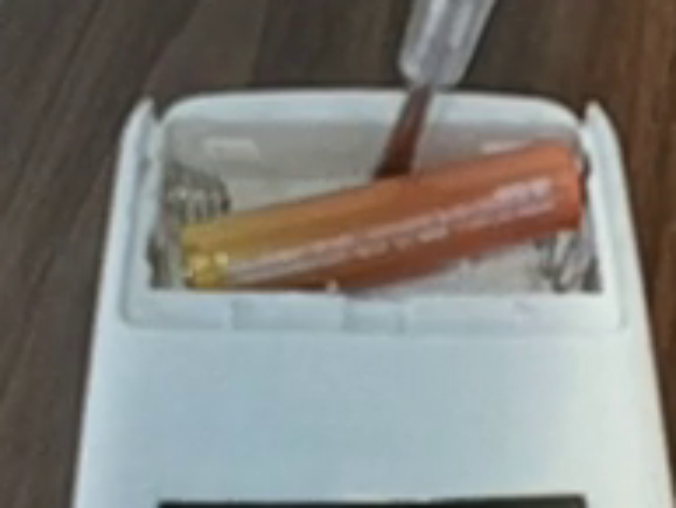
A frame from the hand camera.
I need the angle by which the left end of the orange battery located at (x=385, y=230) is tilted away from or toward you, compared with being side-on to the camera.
toward me by 9°
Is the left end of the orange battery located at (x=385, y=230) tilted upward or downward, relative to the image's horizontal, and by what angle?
downward by 12°
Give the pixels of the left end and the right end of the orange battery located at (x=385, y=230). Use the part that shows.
(x=185, y=272) and (x=585, y=186)
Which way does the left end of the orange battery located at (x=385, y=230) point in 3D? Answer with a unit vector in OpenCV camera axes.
[-0.97, 0.21, -0.10]
